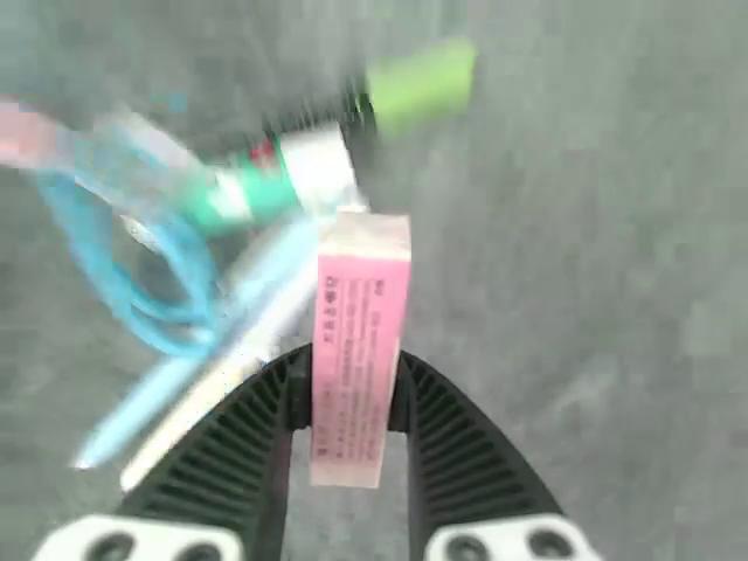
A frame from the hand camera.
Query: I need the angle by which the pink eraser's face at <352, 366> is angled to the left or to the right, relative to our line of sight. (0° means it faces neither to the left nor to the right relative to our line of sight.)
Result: To the left by 4°.
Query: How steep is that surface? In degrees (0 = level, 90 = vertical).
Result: 25°.
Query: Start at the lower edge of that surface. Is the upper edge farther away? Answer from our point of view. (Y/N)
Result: N
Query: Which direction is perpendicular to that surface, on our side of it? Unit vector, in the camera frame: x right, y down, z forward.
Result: (-0.03, 0.50, -0.86)
